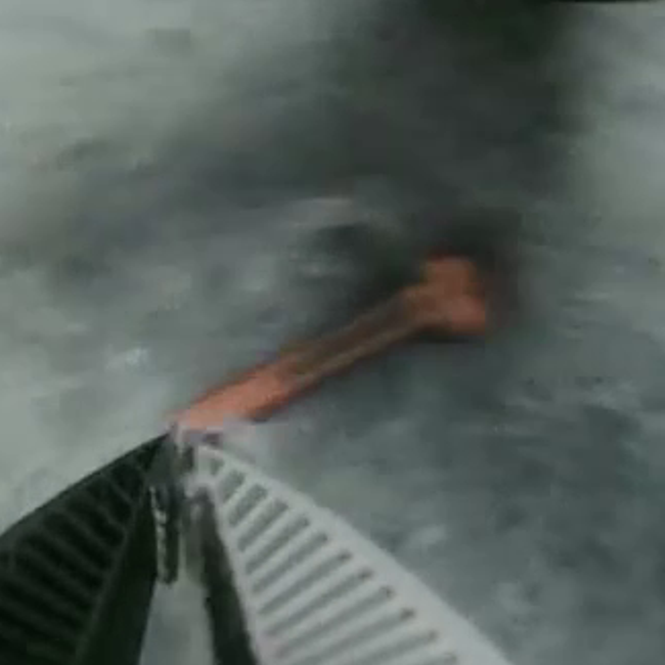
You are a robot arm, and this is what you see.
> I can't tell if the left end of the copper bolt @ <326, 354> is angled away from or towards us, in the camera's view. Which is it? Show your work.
Ends: left <174, 428>; right <483, 278>
Axis, right to left (right, down, forward): (-0.87, 0.43, 0.24)
Result: away
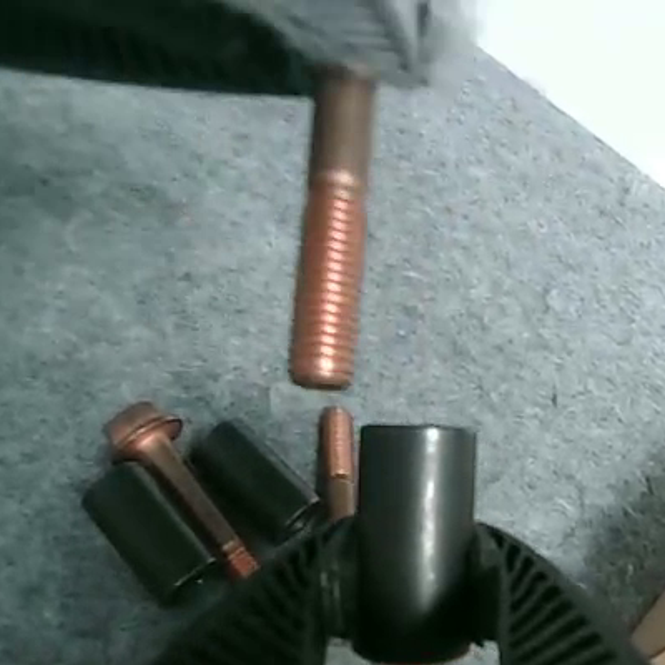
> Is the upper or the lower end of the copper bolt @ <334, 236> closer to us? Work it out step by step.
Ends: lower <320, 388>; upper <349, 71>
Axis, upper to lower (right, down, forward): (-0.10, 0.98, -0.15)
Result: lower
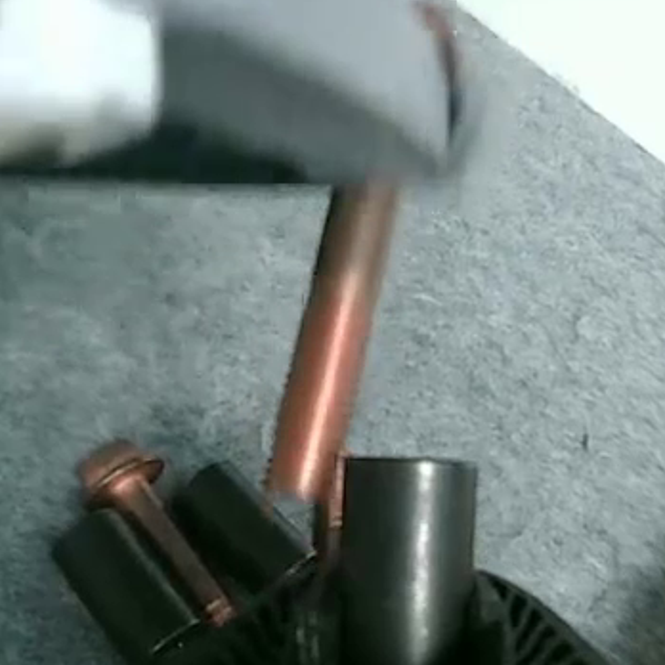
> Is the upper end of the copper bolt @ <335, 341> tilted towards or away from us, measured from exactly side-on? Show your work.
Ends: upper <374, 180>; lower <296, 498>
Axis, lower to upper (right, down, forward): (0.23, -0.93, 0.28)
Result: away
